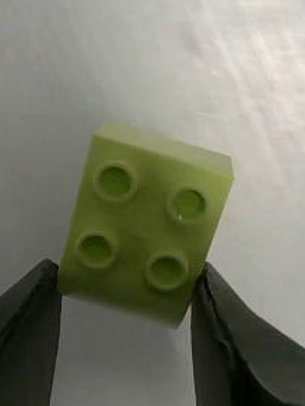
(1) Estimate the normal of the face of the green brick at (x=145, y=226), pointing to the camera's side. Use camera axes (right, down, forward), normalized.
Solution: [-0.07, 0.28, -0.96]
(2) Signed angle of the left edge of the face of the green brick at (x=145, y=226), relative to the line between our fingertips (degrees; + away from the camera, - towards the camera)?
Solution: 4
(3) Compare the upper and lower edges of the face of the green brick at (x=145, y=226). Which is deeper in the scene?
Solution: lower
